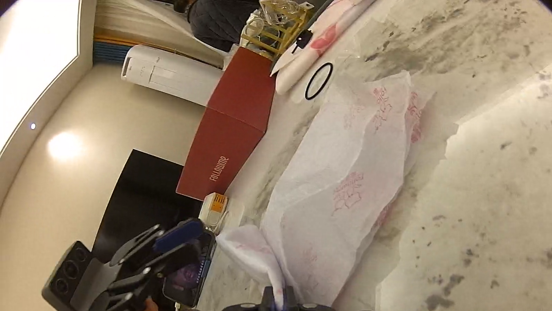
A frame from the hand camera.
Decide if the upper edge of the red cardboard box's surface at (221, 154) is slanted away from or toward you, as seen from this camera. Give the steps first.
Normal (right, down, forward): (-0.10, 0.71, -0.70)
Result: toward me

